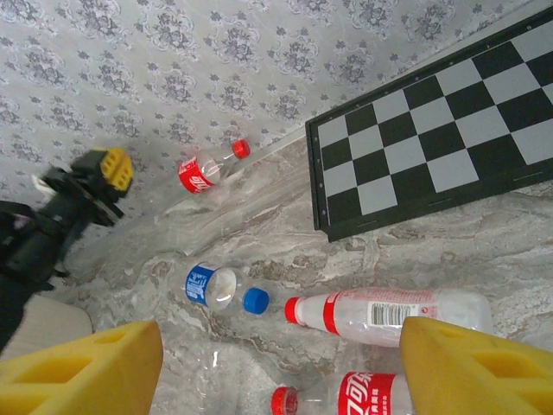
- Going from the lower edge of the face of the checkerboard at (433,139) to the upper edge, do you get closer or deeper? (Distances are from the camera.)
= Deeper
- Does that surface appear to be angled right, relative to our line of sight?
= No
